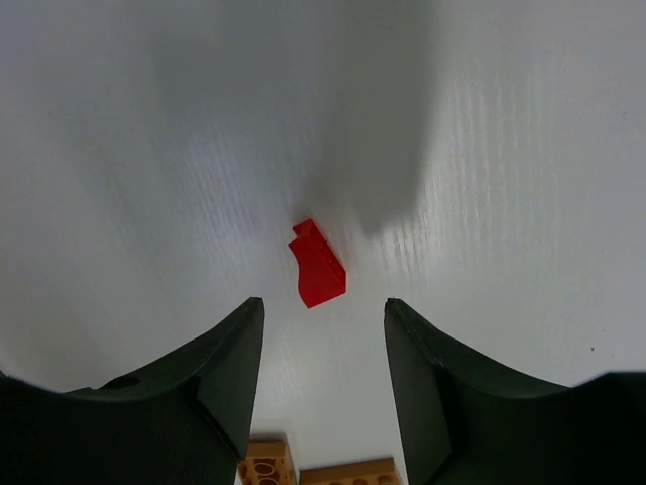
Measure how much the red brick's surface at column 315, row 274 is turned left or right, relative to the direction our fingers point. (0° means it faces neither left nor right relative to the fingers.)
Left by 1°.
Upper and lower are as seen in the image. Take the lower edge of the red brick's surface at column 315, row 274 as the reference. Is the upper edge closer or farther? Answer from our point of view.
Closer.
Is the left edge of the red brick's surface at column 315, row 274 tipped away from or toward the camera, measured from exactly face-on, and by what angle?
Away from the camera by 2°.
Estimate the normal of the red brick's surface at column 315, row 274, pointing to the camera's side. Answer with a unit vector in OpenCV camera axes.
x=-0.02, y=0.43, z=-0.90
